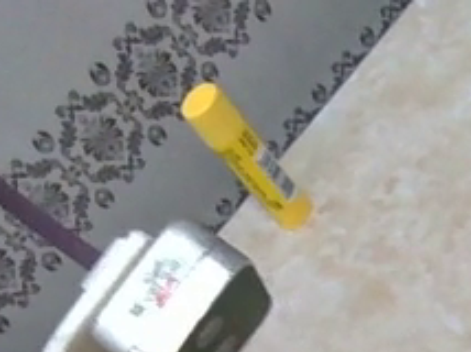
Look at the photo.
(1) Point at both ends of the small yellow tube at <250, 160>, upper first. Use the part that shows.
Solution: <191, 92> and <305, 223>
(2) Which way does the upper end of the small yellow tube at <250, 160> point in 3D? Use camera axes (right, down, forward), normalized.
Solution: [-0.59, -0.62, -0.53]
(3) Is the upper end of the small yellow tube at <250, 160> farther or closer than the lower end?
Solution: Closer
